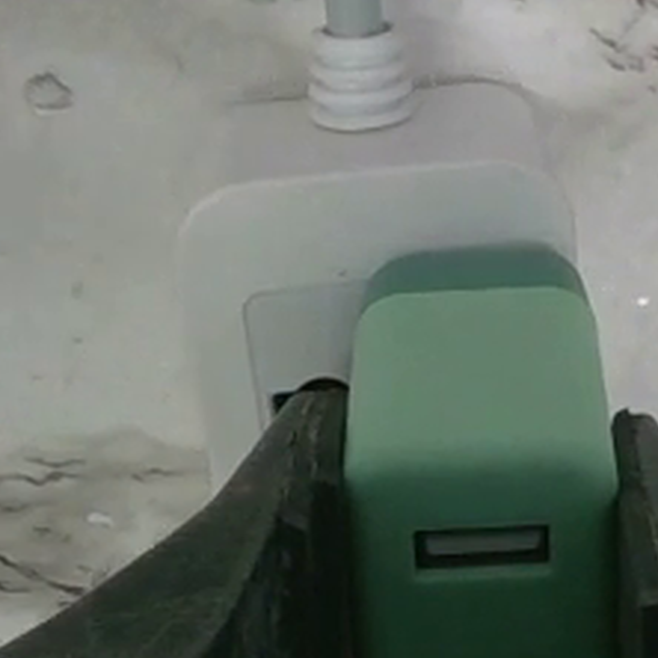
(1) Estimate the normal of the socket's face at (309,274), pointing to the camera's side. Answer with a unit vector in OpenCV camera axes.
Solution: [-0.12, 0.45, -0.88]
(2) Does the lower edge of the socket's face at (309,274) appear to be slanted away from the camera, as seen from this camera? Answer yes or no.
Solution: Yes
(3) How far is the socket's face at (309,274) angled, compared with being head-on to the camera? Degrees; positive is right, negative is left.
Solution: -8
